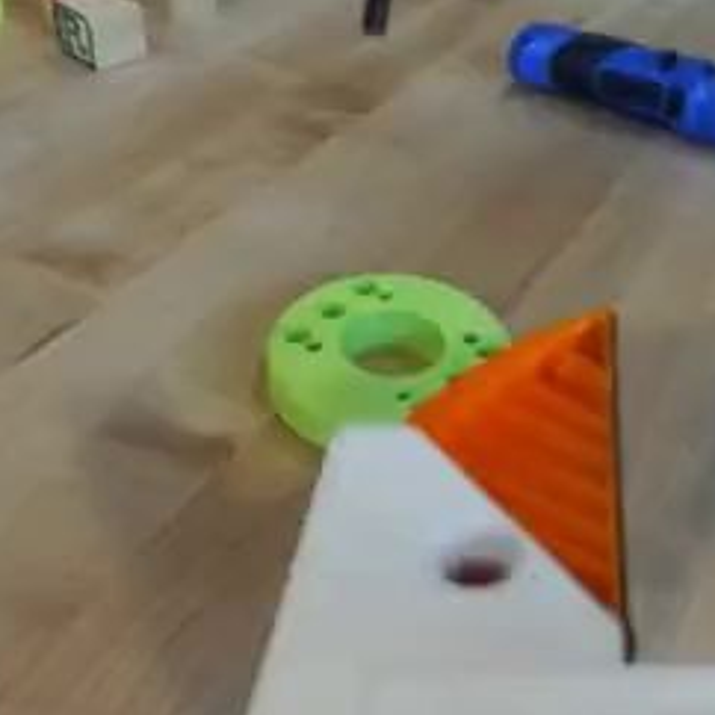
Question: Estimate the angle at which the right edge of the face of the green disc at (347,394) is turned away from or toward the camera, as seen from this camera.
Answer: Away from the camera by 1°

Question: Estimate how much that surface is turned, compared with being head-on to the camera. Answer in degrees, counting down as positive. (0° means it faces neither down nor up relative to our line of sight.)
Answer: -47

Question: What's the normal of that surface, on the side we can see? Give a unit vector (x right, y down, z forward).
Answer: [0.02, -0.75, -0.66]

